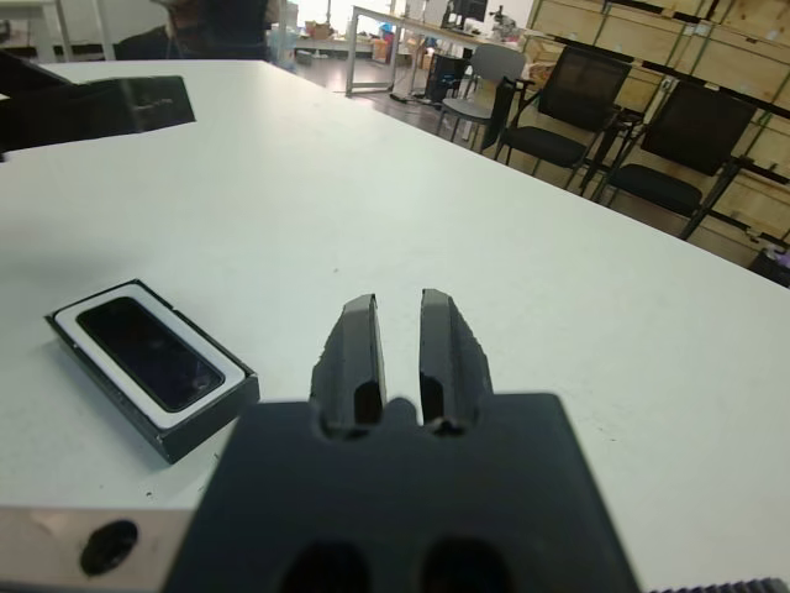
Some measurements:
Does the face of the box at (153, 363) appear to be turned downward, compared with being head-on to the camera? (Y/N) N
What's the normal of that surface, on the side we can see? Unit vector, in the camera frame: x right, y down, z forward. x=0.18, y=-0.78, z=-0.60
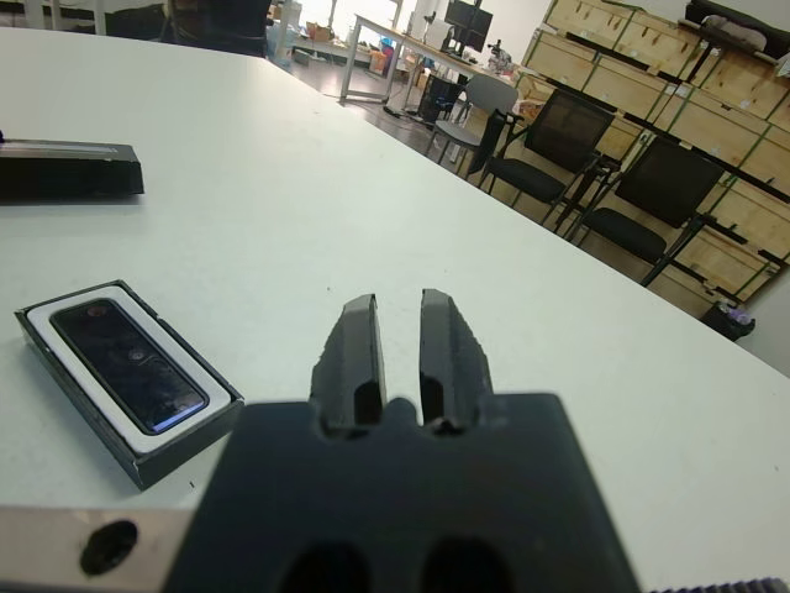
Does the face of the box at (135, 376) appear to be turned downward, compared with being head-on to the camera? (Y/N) N
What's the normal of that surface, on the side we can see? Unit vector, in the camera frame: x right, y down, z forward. x=0.31, y=-0.77, z=-0.56
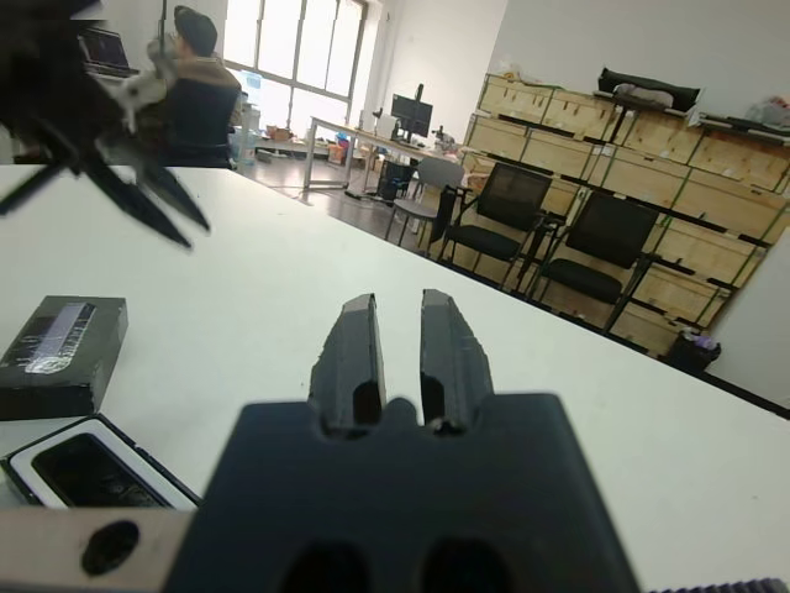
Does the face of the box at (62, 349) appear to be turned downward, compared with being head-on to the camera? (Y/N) N
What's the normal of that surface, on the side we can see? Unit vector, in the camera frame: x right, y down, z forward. x=0.23, y=-0.88, z=-0.41
